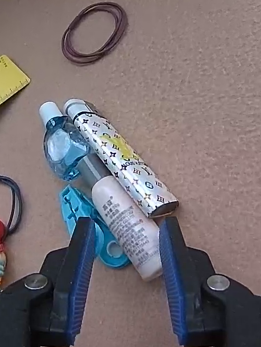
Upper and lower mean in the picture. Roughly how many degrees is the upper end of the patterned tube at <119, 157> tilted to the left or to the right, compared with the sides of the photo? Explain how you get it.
Ends: upper <71, 98>; lower <168, 215>
Result: left by 40°

